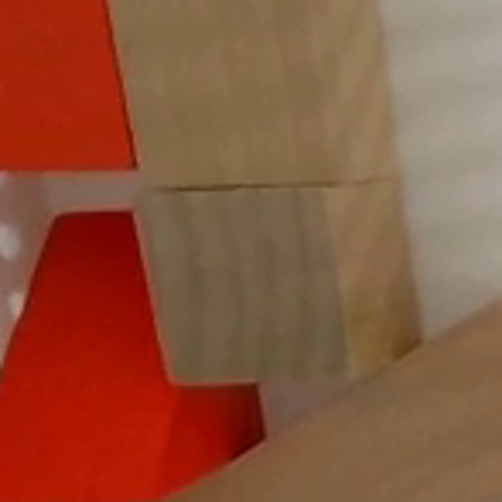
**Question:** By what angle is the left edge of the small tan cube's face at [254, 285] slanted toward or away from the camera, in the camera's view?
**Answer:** Away by 27°

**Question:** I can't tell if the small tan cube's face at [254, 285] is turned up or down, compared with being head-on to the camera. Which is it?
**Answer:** Down

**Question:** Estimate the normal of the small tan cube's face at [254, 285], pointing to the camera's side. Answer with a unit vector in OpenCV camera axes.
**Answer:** [-0.45, 0.15, -0.88]

